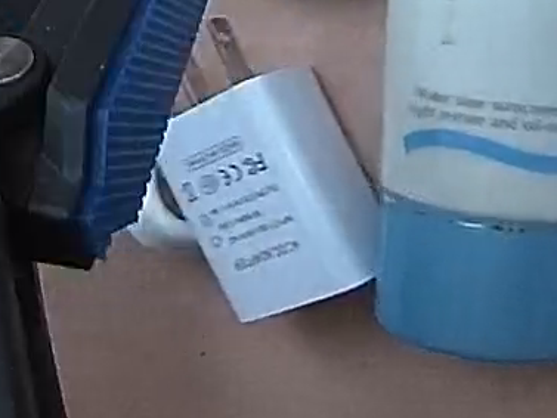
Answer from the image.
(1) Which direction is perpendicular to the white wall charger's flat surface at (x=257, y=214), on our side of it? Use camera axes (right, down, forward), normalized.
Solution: x=-0.54, y=0.26, z=-0.80
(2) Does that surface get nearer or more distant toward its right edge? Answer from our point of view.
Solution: nearer
